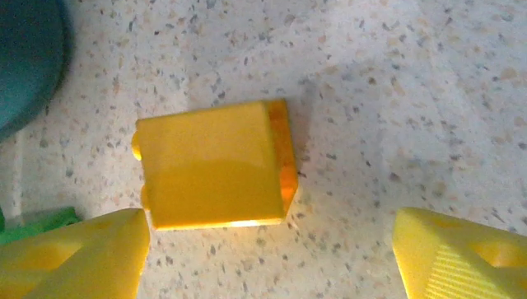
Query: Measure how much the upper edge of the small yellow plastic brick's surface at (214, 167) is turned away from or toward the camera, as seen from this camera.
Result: 12 deg toward
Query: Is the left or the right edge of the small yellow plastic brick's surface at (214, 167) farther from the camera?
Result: Left
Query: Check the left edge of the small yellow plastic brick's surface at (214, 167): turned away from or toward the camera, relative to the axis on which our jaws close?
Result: Away
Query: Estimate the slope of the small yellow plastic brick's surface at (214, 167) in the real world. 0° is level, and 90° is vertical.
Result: 1 deg
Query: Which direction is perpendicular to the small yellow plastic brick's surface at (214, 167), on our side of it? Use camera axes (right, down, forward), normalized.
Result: x=-0.21, y=0.15, z=-0.97
